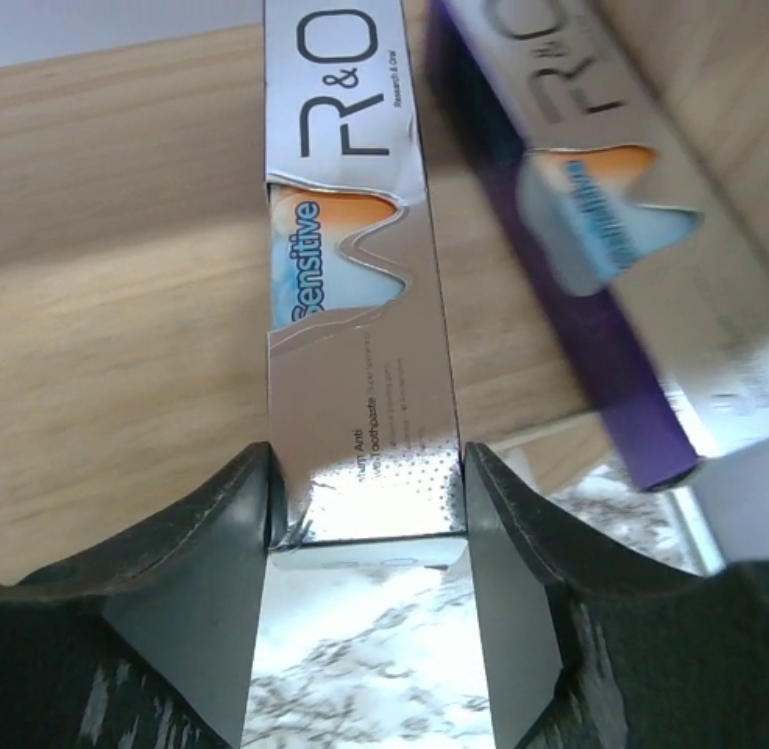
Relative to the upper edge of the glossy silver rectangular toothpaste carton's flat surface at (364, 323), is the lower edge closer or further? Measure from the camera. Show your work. Normal (right, down, forward): x=-0.01, y=-0.39, z=-0.92
Result: Closer
